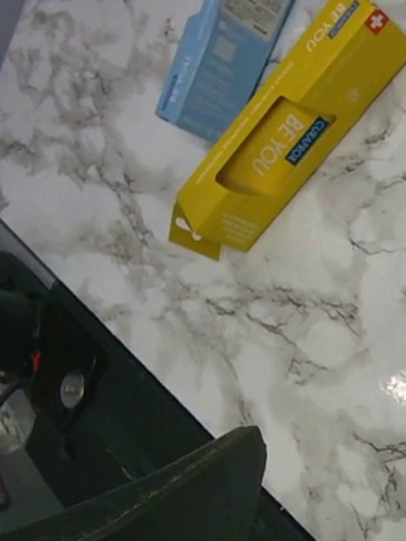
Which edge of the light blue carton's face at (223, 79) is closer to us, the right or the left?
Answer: The left edge.
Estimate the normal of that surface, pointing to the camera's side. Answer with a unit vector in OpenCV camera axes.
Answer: x=0.37, y=0.29, z=-0.88
